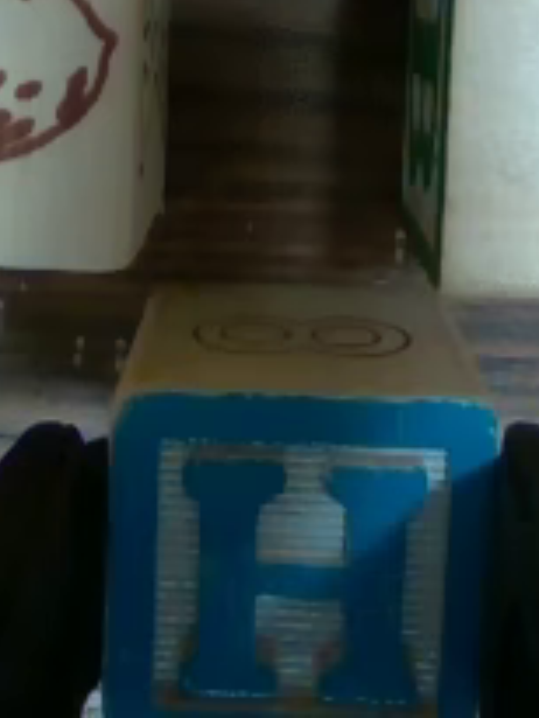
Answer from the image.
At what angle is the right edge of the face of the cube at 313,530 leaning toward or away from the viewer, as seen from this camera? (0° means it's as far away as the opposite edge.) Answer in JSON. {"direction": "away", "degrees": 2}
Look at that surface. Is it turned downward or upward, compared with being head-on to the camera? Down
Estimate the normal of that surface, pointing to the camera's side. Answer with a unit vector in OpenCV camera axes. x=0.00, y=0.26, z=-0.97
